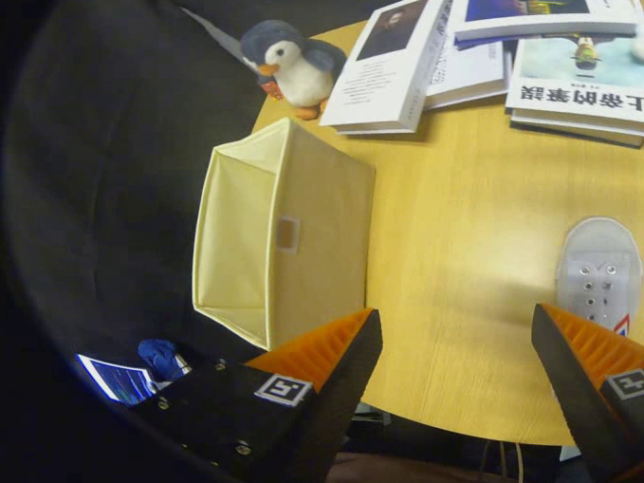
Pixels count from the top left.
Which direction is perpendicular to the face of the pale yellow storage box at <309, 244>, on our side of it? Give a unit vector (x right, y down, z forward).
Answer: (0.74, 0.05, -0.67)
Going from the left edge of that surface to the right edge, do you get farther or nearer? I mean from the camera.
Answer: farther
